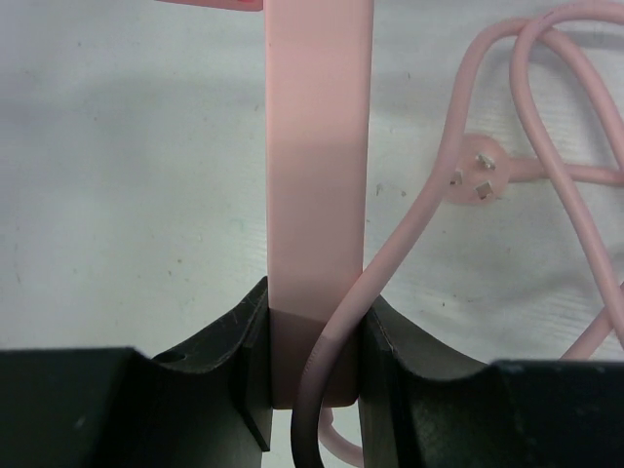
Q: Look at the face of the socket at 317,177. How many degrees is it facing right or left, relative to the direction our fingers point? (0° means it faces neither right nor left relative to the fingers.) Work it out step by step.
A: Normal (right, down, forward): [-0.03, 0.22, -0.98]
Fingers: [0.01, -0.76, 0.65]
Result: 1° left.
